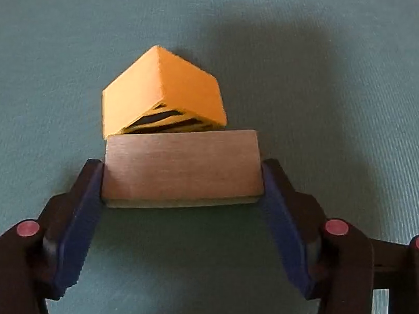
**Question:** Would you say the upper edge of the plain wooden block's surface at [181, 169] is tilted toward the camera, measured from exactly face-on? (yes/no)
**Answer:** No.

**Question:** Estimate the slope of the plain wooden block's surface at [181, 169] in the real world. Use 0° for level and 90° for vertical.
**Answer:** 5°.

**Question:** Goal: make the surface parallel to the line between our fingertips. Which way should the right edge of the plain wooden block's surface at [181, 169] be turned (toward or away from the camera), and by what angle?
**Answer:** Turn it away from the camera by 2°.

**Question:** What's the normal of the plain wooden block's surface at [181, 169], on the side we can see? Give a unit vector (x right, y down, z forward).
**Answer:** x=0.04, y=-0.35, z=-0.94

